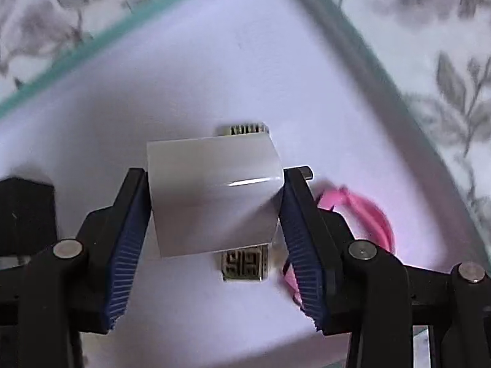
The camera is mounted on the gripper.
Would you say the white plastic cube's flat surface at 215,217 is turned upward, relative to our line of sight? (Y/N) N
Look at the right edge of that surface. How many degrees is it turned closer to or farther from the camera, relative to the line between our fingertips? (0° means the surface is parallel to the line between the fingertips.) farther from the camera by 4 degrees
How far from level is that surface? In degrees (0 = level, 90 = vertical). 57 degrees
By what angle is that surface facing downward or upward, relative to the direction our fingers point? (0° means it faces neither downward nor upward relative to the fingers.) downward by 13 degrees
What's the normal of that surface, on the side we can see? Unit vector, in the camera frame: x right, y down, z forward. (0.14, 0.69, -0.71)
